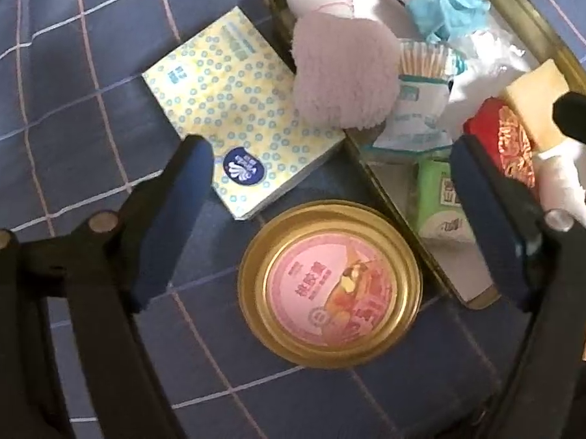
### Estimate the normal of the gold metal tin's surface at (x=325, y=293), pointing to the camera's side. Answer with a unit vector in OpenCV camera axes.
x=-0.06, y=-0.06, z=-1.00

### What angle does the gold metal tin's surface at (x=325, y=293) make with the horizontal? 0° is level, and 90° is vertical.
1 deg.

